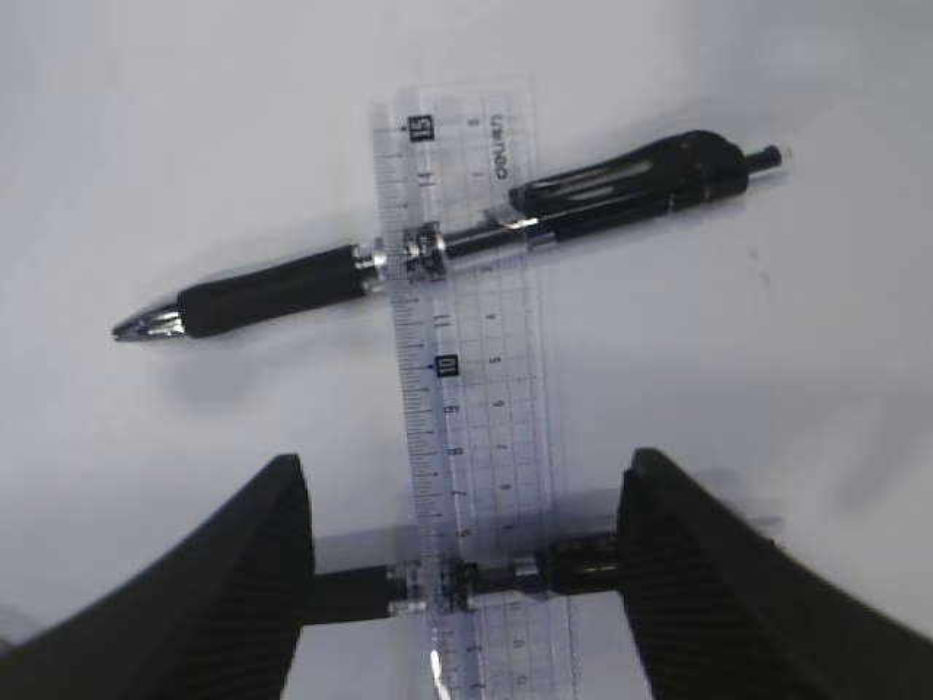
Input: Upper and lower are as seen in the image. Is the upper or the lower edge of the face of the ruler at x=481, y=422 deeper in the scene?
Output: the lower edge
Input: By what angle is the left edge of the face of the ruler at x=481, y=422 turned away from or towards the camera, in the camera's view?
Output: 6 degrees towards the camera
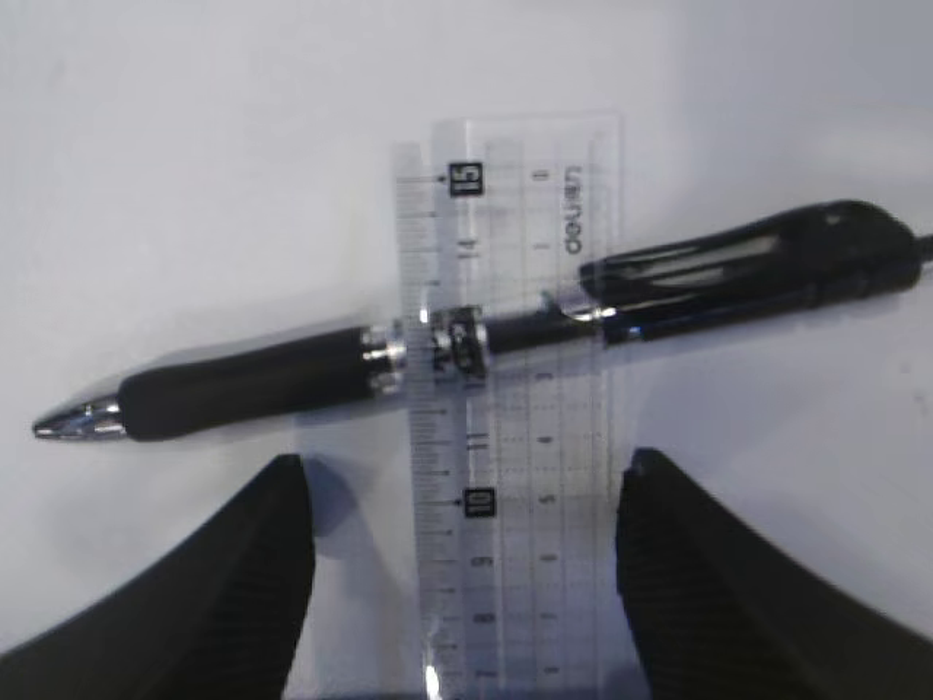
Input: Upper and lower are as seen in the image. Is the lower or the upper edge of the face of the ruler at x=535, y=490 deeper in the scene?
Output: the lower edge
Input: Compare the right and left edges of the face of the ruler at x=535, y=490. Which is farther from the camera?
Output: the right edge
